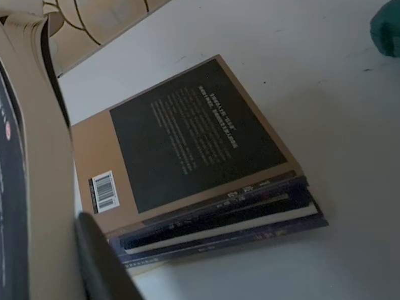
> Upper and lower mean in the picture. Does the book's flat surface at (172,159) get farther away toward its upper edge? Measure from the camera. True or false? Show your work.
Normal (right, down, forward): (-0.30, -0.46, -0.83)
Result: True
